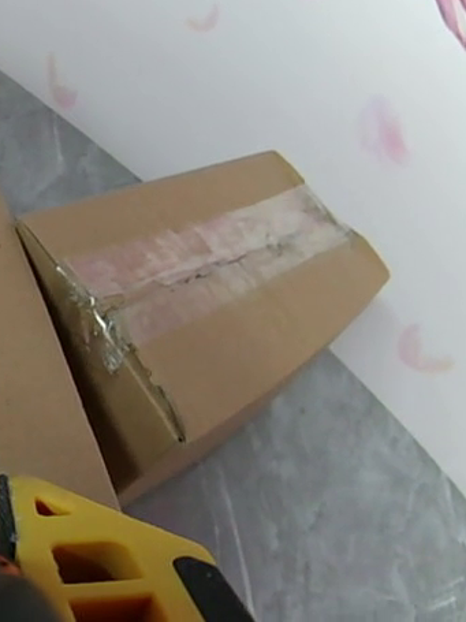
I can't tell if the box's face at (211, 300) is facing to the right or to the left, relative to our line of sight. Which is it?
to the right
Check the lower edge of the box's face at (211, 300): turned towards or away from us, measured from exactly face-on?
towards us
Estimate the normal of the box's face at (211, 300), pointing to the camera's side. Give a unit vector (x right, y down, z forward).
(0.50, -0.60, -0.63)
